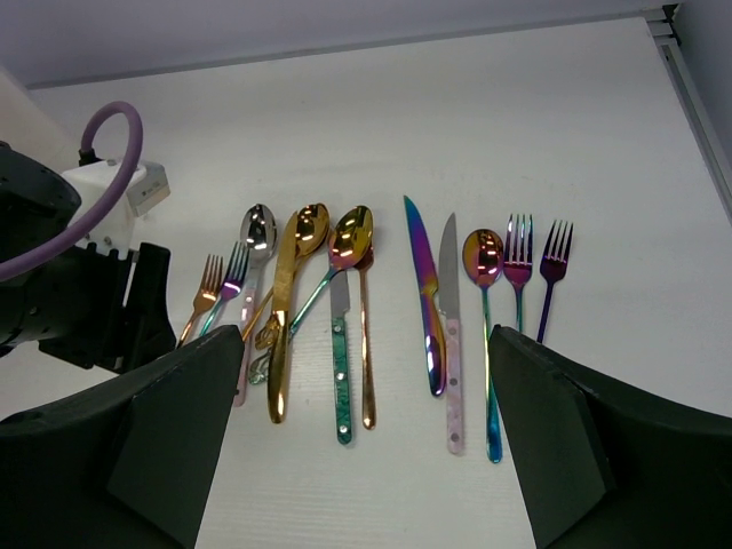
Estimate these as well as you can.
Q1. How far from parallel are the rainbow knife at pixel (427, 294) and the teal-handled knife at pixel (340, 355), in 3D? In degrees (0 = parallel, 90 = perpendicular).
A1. 1°

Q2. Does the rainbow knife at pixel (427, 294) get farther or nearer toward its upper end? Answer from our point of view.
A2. farther

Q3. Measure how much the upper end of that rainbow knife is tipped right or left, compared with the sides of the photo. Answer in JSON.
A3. {"direction": "left", "degrees": 8}

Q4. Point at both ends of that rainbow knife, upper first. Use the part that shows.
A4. (413, 194) and (441, 395)

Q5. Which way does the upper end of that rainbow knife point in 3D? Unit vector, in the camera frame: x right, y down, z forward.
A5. x=-0.06, y=-0.88, z=0.48

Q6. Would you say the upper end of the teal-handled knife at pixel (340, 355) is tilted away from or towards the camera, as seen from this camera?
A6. away

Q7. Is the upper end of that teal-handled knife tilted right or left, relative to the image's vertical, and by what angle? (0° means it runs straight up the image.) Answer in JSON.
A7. {"direction": "left", "degrees": 2}

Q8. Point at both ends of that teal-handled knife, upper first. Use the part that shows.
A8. (337, 271) and (344, 444)

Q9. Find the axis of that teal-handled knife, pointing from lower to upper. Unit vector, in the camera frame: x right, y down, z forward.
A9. x=-0.06, y=-0.87, z=0.50

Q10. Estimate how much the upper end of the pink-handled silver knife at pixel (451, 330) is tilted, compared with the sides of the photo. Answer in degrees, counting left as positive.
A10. 3

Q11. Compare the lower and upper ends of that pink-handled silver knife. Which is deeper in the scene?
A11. upper

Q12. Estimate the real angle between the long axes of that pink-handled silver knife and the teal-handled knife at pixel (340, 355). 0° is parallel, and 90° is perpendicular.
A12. 7°

